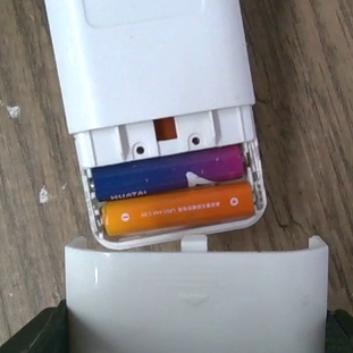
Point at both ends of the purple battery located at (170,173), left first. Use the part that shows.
(94,188) and (244,159)
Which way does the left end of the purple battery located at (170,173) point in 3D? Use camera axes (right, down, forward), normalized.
(-0.98, 0.19, -0.03)
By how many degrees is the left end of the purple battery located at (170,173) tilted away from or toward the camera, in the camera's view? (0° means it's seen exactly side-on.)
1° toward
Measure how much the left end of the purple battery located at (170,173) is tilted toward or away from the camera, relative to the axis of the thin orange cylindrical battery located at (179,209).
3° toward
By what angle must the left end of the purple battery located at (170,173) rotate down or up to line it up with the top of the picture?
turn it 11° up
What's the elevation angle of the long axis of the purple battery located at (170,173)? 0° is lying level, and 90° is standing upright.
3°
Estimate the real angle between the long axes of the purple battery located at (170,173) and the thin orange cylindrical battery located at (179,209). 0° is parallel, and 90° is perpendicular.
3°
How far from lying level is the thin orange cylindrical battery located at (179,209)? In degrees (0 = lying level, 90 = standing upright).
1°
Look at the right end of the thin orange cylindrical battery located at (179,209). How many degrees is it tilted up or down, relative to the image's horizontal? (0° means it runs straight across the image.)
9° up
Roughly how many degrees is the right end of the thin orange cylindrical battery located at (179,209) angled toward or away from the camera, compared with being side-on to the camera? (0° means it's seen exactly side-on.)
1° toward
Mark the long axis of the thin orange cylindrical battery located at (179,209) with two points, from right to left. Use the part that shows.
(253,198) and (103,221)
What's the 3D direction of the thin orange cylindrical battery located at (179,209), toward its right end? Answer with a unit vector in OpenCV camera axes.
(0.99, -0.15, -0.02)
